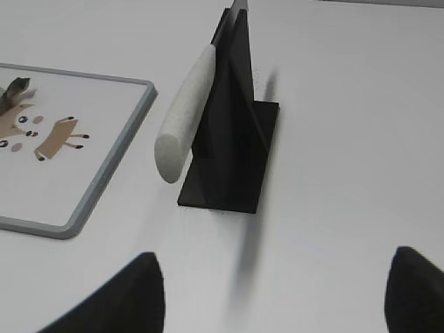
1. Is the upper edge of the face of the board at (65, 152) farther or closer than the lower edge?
farther
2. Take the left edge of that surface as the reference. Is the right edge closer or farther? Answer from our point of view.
closer
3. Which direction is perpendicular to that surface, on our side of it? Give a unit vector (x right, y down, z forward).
x=-0.13, y=-0.65, z=-0.75
